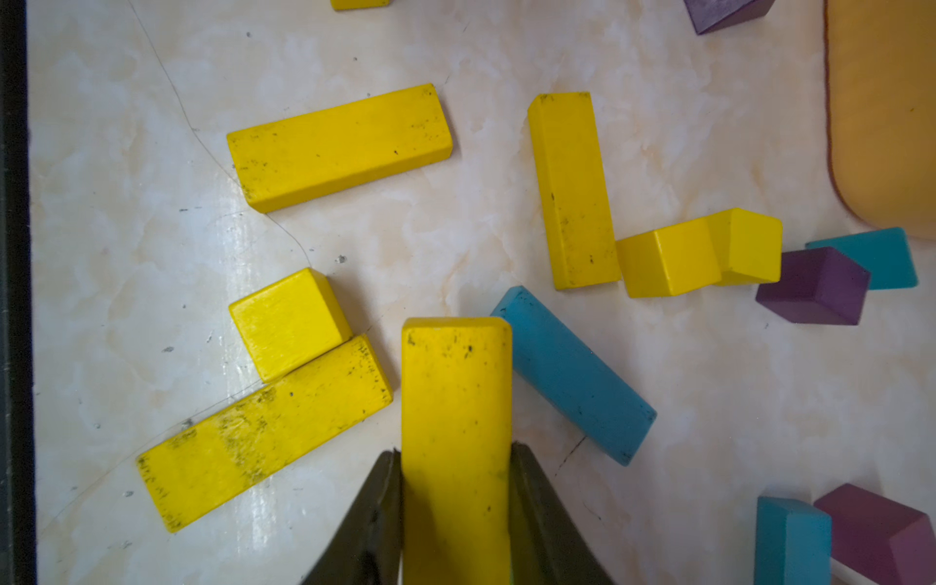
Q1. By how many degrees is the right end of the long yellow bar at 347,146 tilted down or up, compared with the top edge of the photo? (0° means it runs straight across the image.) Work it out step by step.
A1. Ends: right 446,116; left 236,178
Result: 16 degrees up

